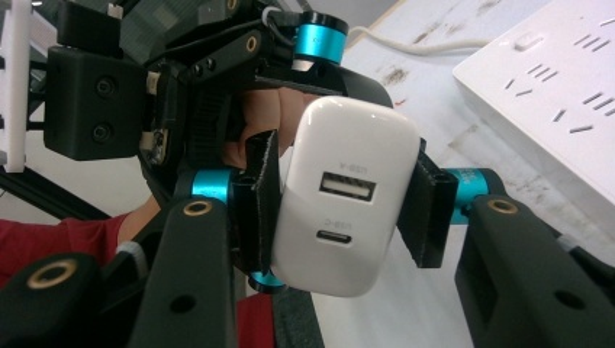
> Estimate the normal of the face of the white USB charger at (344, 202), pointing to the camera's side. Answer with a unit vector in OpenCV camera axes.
(-0.01, 0.19, -0.98)
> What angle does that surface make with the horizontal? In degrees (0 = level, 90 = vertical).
69°
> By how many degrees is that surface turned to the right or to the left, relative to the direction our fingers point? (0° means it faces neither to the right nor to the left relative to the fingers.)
Left by 1°
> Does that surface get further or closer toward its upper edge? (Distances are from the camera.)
Closer
